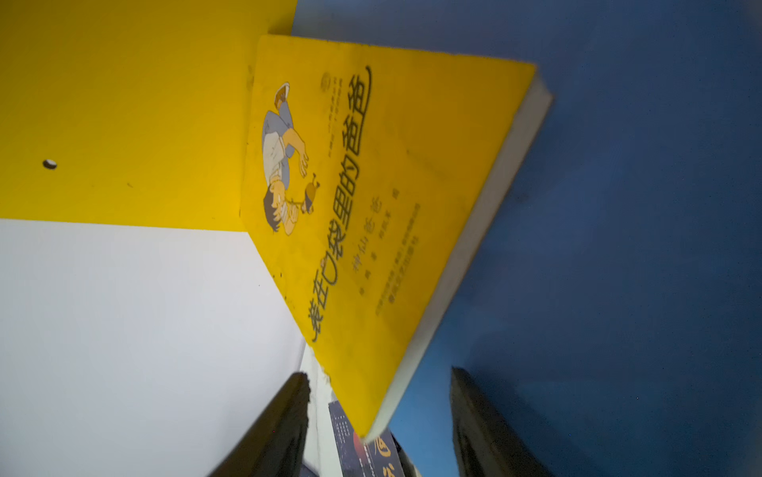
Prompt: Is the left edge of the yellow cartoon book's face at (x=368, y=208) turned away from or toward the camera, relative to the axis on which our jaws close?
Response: Away

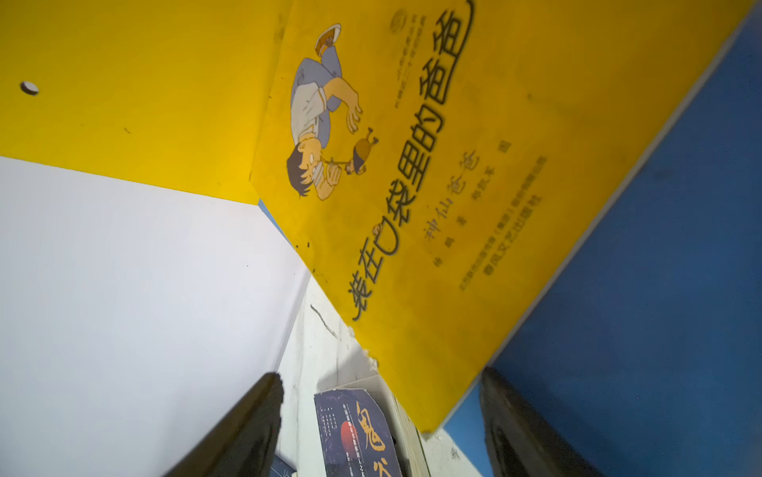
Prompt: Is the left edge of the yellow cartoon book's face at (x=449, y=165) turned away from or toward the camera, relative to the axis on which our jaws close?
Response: Away

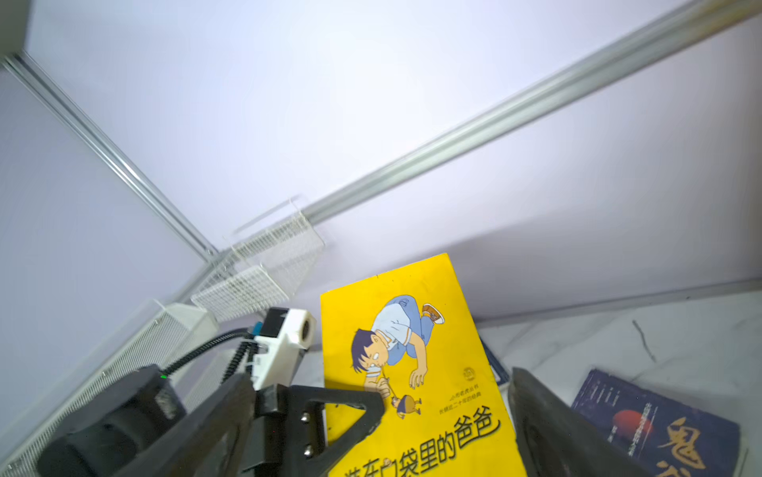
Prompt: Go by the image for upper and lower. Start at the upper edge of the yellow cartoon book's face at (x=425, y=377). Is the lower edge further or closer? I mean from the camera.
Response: Closer

